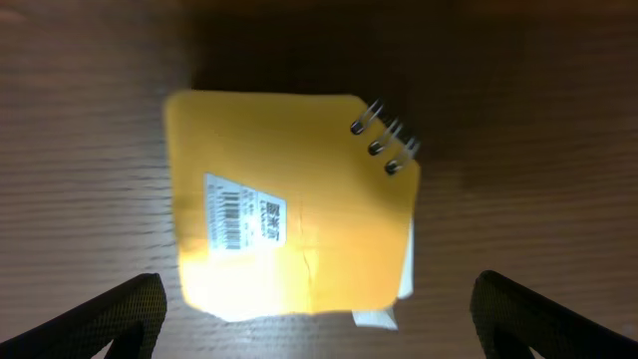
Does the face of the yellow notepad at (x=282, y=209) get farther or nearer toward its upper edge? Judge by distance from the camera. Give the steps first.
Normal (right, down, forward): x=0.05, y=0.31, z=-0.95
Result: nearer
